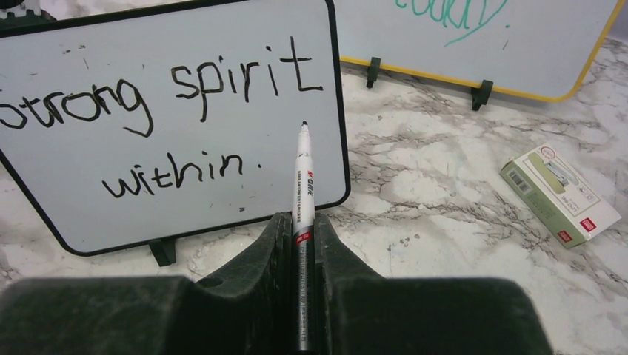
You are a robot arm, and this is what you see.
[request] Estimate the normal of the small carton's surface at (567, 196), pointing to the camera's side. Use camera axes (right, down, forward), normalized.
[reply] (-0.02, -0.42, -0.91)
